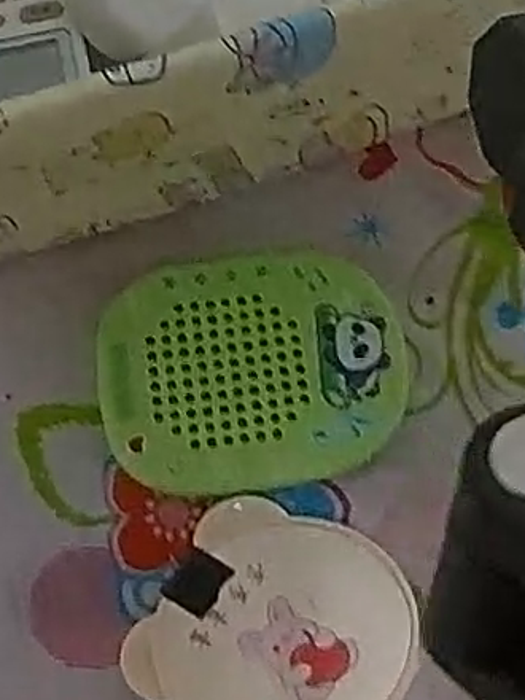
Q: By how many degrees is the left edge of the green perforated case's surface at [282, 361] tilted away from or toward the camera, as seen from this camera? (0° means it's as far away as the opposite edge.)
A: Toward by 7°.
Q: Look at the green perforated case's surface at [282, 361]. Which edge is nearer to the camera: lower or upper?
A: Lower.
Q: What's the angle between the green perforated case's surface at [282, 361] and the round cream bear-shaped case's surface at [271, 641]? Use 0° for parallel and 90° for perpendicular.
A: 1°.
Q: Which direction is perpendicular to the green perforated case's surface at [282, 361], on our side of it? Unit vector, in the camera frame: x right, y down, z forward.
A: [0.09, -0.25, -0.96]
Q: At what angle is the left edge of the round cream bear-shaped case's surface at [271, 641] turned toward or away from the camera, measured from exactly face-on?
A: Toward by 6°.
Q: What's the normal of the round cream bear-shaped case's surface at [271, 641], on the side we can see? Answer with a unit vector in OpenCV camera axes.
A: [0.10, -0.22, -0.97]
